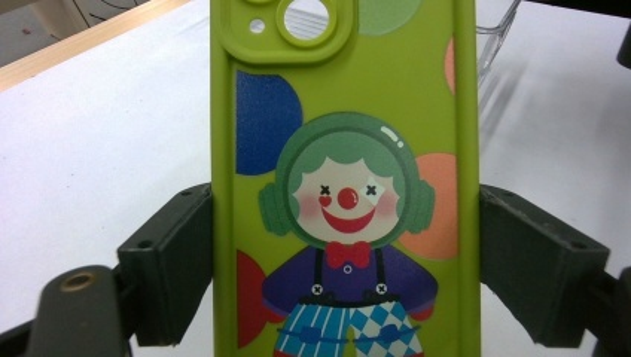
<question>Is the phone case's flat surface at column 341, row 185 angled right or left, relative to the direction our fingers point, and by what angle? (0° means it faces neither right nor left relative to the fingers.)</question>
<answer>Left by 1°</answer>
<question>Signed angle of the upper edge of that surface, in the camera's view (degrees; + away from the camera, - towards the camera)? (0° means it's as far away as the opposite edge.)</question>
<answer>-4</answer>
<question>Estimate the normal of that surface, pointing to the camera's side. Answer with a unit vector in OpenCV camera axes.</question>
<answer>(-0.02, 0.05, -1.00)</answer>
